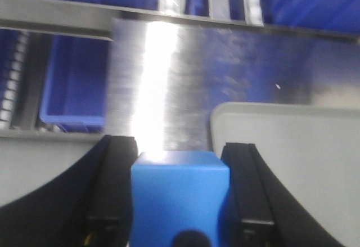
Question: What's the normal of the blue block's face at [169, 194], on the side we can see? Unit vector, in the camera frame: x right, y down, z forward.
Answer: x=0.12, y=0.18, z=-0.98

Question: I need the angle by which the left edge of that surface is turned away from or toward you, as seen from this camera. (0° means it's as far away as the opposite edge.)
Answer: 5° toward me.

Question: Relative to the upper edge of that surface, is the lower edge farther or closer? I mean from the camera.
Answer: Farther.

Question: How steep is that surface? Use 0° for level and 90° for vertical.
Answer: 35°.

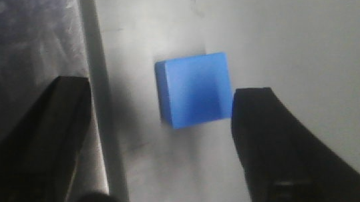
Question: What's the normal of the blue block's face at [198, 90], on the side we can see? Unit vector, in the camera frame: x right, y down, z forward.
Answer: x=0.26, y=0.08, z=-0.96

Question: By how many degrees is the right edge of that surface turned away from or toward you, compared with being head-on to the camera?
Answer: 18° away from me.

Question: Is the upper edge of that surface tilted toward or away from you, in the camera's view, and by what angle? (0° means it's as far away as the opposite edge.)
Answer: 3° toward me.

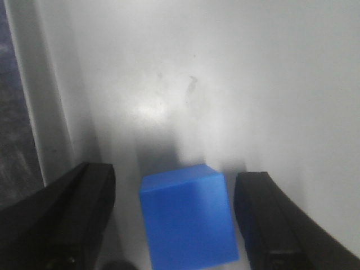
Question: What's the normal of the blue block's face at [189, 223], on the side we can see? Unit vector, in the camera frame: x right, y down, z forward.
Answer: x=0.14, y=-0.02, z=-0.99

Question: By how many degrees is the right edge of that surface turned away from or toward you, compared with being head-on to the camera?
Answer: 10° away from me.

